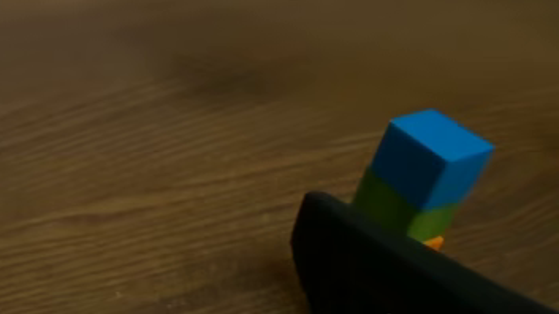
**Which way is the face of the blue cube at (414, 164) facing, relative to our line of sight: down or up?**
down

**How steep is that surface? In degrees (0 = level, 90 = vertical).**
89°

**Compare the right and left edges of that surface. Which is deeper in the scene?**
the left edge

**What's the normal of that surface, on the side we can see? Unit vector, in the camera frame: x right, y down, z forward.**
(-0.83, 0.17, -0.54)

